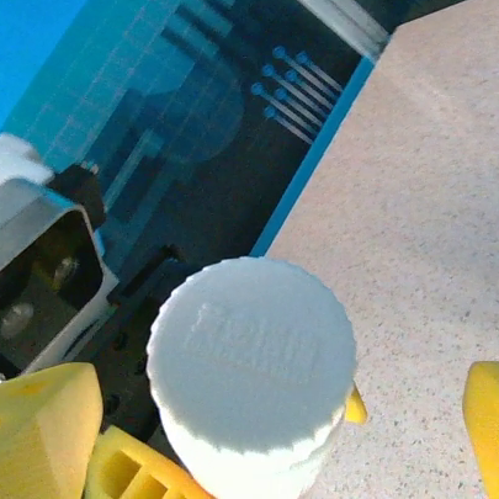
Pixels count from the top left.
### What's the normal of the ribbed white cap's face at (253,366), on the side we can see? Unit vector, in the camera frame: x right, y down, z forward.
x=0.02, y=-0.54, z=-0.84

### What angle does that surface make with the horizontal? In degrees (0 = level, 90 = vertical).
55 deg

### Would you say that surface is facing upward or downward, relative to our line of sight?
Up

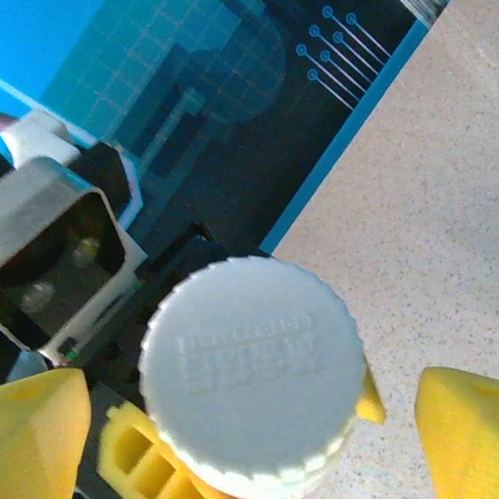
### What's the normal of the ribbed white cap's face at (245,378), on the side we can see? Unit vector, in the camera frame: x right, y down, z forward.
x=-0.01, y=-0.49, z=-0.87

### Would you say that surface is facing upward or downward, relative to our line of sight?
Up

